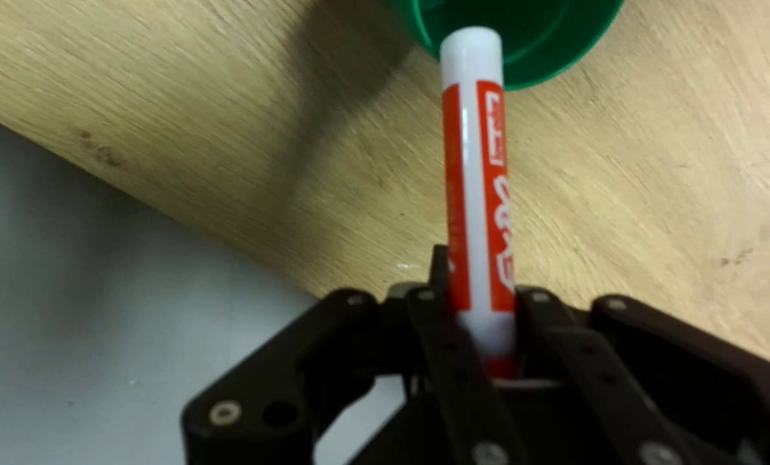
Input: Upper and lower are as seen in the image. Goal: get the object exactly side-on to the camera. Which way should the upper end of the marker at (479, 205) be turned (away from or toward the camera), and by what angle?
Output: Turn it 11° toward the camera
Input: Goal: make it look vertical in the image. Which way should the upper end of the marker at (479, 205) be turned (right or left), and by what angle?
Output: Turn it 4° right
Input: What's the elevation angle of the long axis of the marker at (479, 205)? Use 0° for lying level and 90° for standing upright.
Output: 37°
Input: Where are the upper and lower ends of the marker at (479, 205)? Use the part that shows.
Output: (467, 27) and (490, 377)
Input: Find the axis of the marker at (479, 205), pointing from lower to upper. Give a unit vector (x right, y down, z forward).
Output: (-0.04, -0.99, 0.12)
